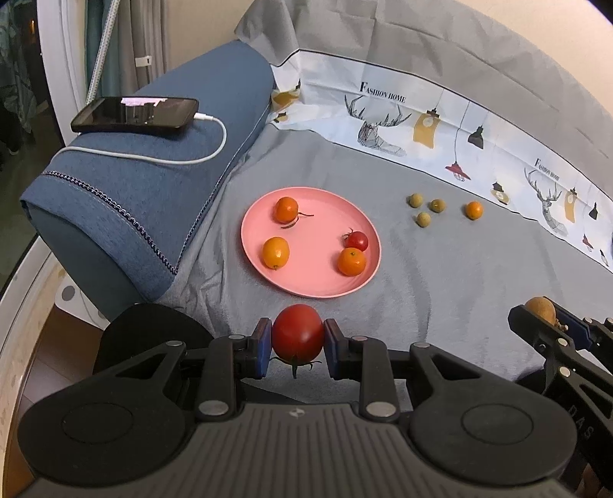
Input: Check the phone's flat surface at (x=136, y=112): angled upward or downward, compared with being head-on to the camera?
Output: up
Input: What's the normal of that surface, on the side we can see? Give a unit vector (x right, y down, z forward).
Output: x=0.27, y=-0.54, z=-0.79
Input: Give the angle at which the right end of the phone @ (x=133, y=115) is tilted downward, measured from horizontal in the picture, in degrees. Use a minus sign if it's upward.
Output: 0
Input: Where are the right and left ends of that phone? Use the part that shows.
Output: (x=197, y=118) and (x=71, y=117)
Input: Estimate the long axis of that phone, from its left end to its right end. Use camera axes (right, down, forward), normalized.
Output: x=0.96, y=0.11, z=0.26
